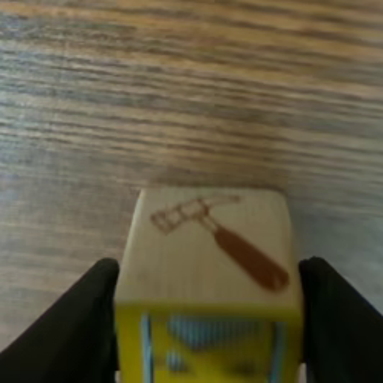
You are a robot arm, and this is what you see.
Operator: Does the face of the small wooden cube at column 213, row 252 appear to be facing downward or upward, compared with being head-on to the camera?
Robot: Upward.
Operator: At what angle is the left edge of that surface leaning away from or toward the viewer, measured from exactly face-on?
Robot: Toward the viewer by 2 degrees.
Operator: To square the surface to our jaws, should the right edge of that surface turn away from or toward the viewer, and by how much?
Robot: Turn it toward the viewer by 1 degree.
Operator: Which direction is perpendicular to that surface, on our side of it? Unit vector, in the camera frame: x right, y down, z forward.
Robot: x=0.00, y=-0.81, z=-0.59
